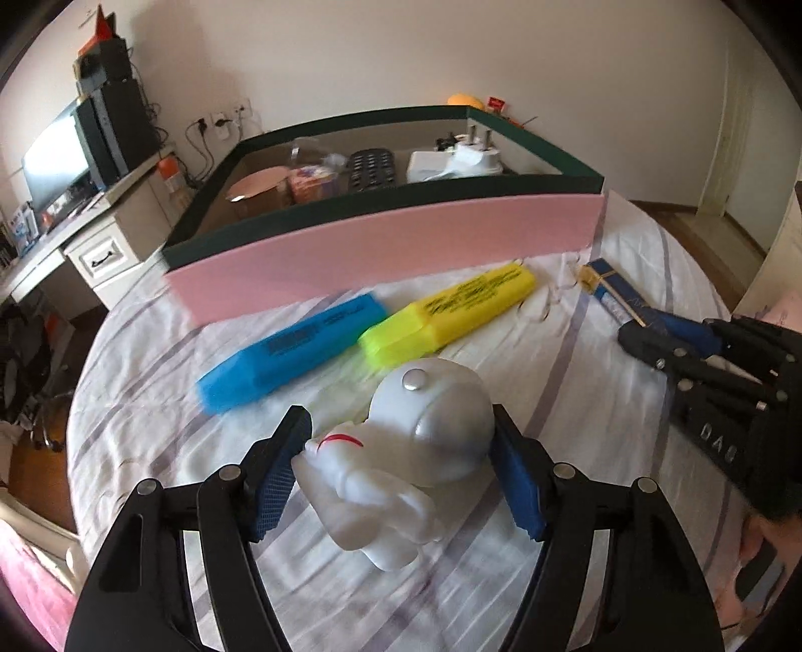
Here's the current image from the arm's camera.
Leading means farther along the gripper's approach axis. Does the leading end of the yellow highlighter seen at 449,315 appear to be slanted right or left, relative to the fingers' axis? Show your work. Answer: Ends: right 532,272; left 366,357
Axis, left to right (right, down, forward): [0.86, -0.42, 0.30]
Fingers: [-0.03, -0.25, 0.97]
Result: Right.
